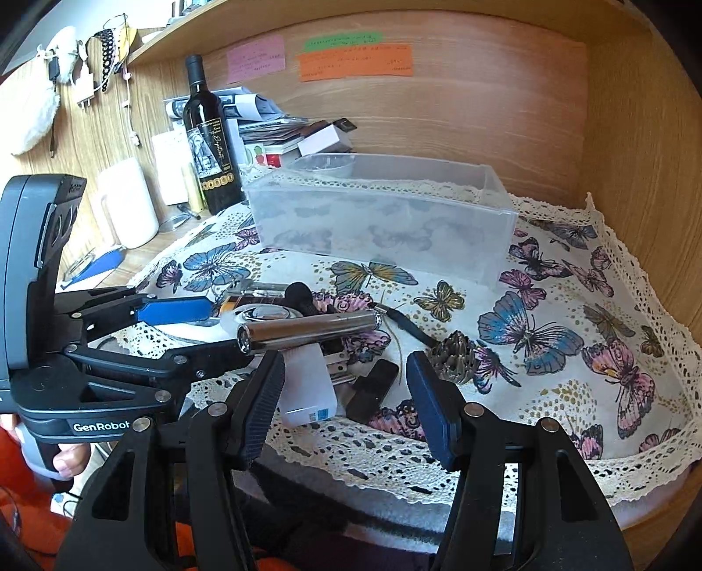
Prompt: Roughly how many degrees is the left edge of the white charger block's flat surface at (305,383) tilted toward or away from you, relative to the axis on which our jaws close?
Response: Toward me by 4°

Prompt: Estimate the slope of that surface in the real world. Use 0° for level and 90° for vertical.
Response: 13°

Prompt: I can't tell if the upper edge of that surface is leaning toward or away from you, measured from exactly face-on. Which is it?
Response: Away from me

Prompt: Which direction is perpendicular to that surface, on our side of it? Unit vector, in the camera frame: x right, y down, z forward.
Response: (0.10, -0.66, -0.74)

